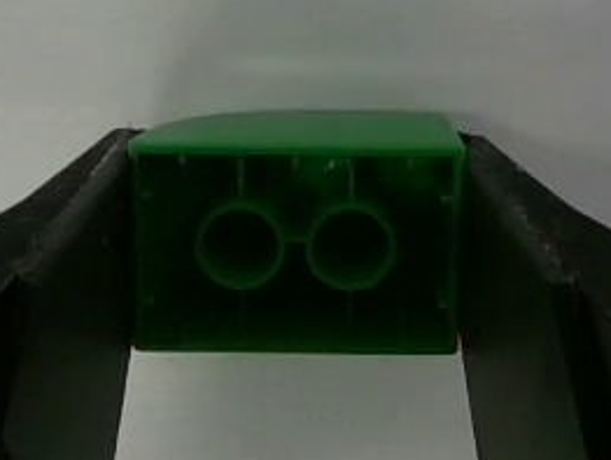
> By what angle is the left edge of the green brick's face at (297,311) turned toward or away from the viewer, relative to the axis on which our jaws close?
1° toward.
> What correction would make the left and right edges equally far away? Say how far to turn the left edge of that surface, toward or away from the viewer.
0°.
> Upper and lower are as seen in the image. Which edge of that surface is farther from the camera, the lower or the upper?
Lower.
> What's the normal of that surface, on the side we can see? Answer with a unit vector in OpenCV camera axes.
[0.01, 0.30, -0.95]
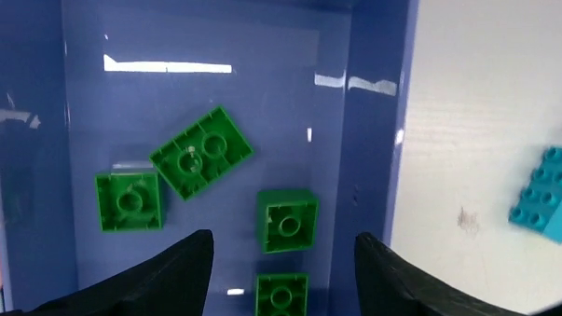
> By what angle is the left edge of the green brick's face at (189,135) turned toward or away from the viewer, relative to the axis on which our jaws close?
14° toward.
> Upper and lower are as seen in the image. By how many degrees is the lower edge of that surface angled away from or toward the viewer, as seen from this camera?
4° away.
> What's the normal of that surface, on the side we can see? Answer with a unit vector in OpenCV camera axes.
[0.21, 0.12, -0.97]
